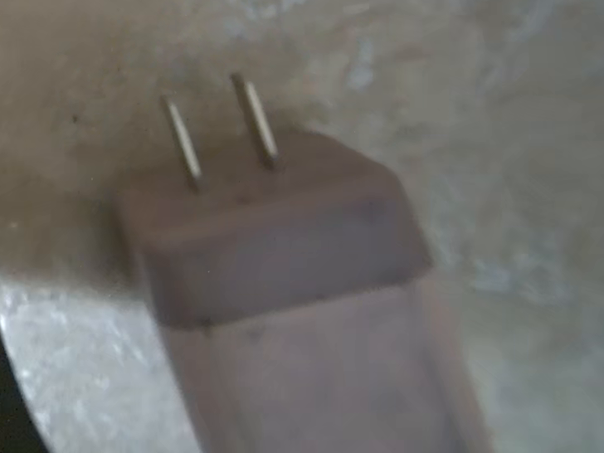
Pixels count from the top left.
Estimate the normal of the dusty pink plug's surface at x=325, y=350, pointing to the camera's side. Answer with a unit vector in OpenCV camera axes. x=0.40, y=0.39, z=-0.83
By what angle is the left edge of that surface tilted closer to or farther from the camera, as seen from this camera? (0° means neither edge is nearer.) 27 degrees closer
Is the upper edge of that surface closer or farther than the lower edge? closer
